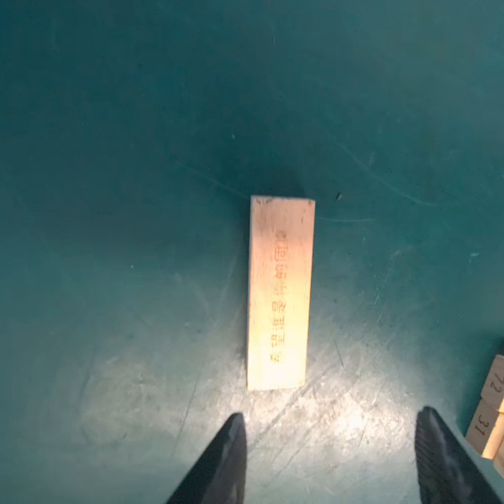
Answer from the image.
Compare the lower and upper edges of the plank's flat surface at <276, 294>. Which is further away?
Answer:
The lower edge.
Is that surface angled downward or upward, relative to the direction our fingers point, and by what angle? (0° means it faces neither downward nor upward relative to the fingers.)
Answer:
Upward by 18 deg.
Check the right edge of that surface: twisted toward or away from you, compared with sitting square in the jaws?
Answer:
Away from me.
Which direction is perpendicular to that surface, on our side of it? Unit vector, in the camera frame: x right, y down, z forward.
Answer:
[0.07, 0.20, -0.98]
